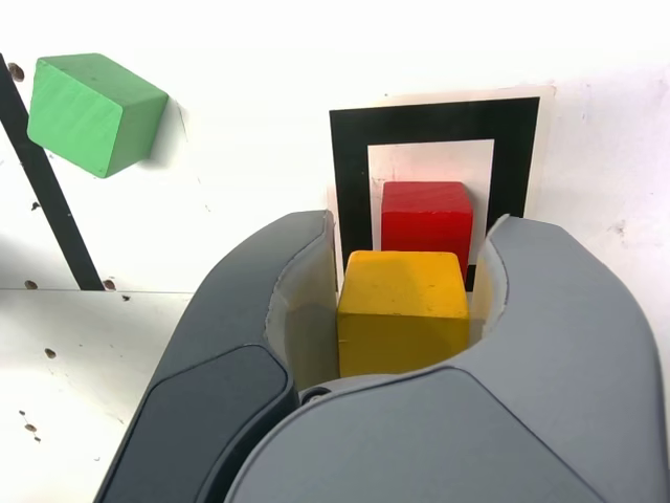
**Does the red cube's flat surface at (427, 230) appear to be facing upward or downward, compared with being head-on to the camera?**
Down

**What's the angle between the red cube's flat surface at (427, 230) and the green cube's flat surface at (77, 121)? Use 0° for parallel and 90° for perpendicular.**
2 degrees

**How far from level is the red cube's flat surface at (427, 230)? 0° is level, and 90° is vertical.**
2 degrees

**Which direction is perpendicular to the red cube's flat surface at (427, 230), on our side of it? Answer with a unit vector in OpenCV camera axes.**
(-0.15, 0.45, -0.88)

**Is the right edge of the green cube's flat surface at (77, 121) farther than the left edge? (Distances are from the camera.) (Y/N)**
N

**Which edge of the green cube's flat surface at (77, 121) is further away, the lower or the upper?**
The lower edge

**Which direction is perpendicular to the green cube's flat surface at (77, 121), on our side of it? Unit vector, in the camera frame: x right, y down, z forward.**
(-0.13, 0.47, -0.87)

